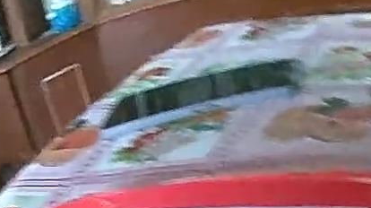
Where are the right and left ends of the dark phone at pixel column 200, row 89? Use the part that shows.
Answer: column 302, row 69 and column 100, row 118
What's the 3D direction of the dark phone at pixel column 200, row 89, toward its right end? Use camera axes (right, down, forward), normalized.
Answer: [0.97, -0.18, -0.18]
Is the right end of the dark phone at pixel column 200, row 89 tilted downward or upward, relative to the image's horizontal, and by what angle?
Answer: 14 deg up
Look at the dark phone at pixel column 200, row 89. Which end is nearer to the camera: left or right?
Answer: right
